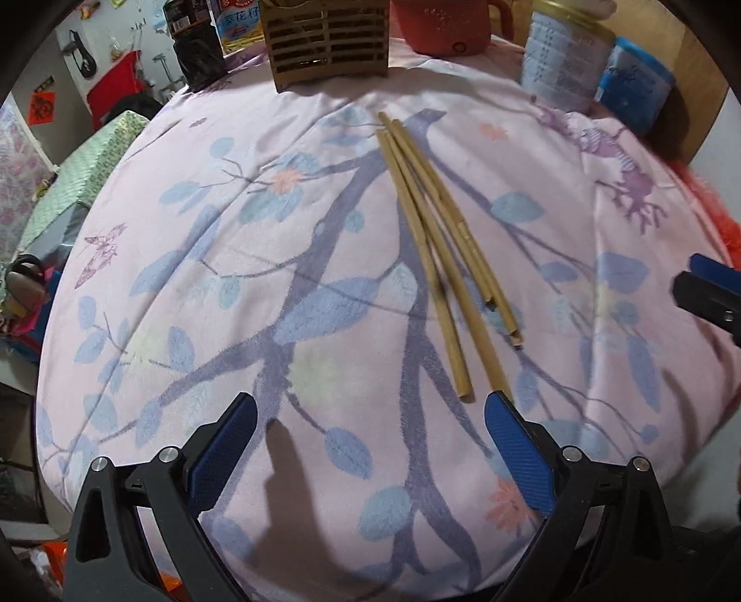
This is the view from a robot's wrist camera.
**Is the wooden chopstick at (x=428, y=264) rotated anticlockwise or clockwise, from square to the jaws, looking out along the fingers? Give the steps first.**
Ends: upper (x=378, y=131); lower (x=467, y=402)
Axis, lower to upper (right, down, forward): (-0.18, -0.89, 0.43)
Fingers: (0.00, -0.22, 0.98)
Result: anticlockwise

